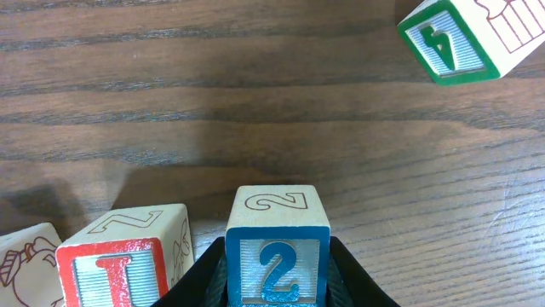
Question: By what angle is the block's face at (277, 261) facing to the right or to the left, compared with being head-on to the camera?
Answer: to the right by 4°

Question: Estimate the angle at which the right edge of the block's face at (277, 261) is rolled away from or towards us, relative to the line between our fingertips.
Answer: away from us by 3°

